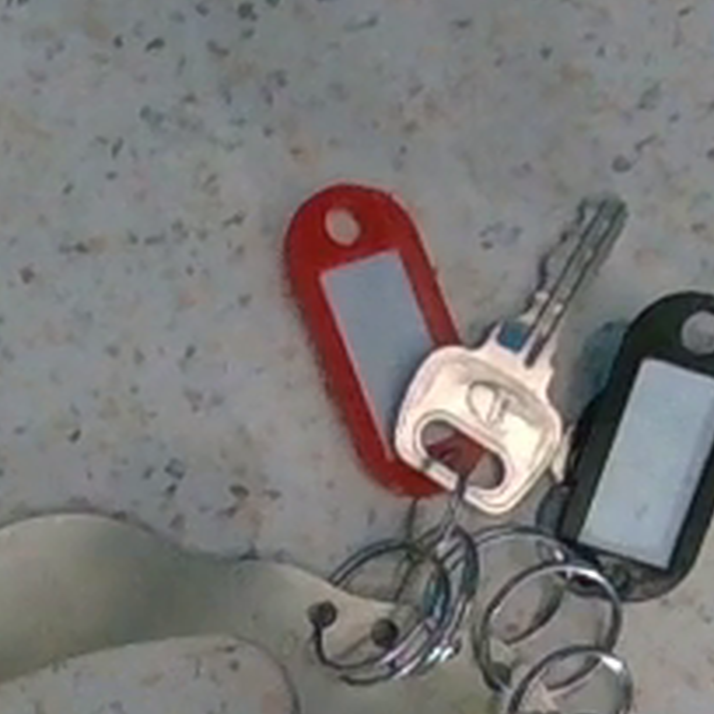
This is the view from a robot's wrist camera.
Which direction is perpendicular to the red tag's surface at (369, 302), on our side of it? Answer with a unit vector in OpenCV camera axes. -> (0.12, -0.12, -0.99)
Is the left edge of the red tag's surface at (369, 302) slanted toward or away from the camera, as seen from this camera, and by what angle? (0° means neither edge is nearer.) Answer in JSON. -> {"direction": "toward", "degrees": 7}
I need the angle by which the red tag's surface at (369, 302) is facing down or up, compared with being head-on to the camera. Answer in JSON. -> {"direction": "up", "degrees": 9}
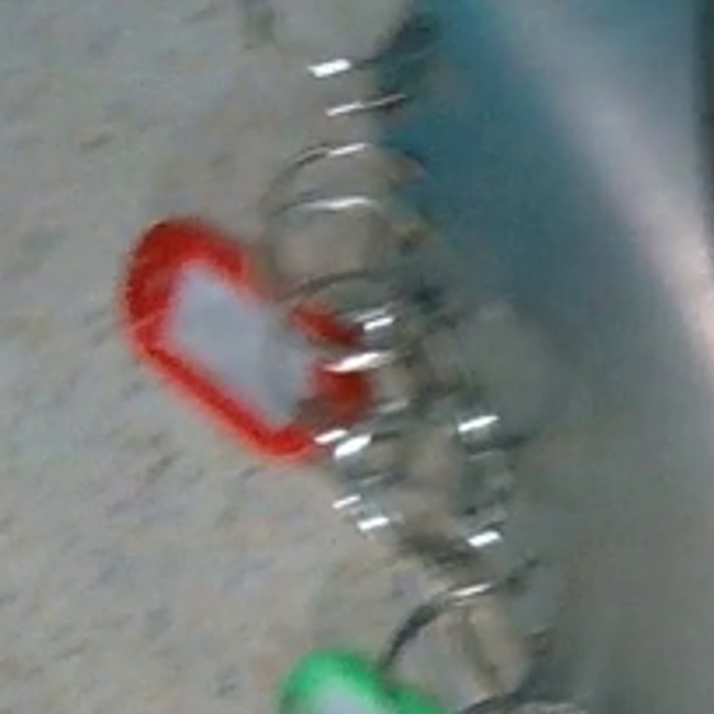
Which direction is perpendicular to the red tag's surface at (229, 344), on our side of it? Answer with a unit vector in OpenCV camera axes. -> (-0.73, -0.05, -0.68)
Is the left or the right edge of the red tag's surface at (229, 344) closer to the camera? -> the right edge
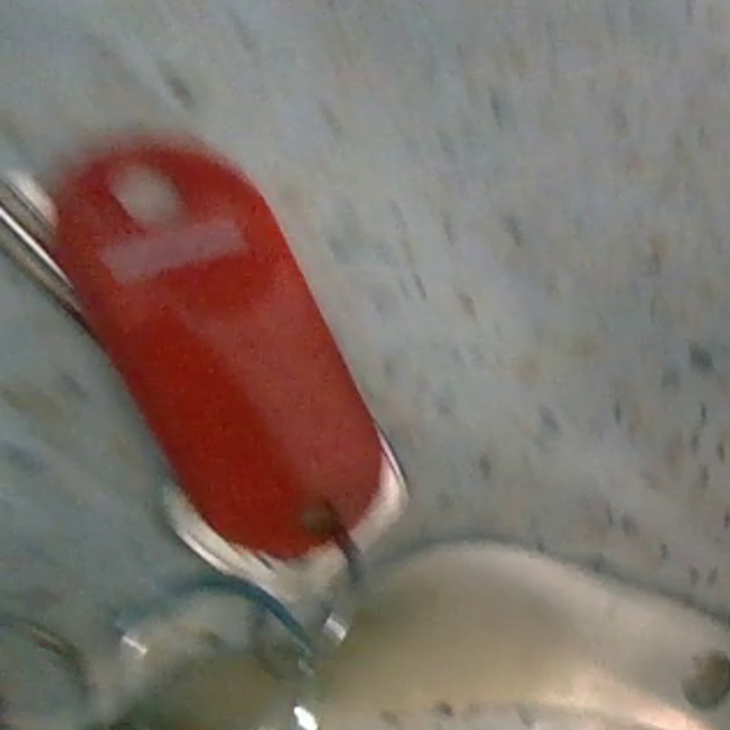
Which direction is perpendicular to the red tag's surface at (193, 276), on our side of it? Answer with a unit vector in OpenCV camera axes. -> (0.14, -0.13, -0.98)
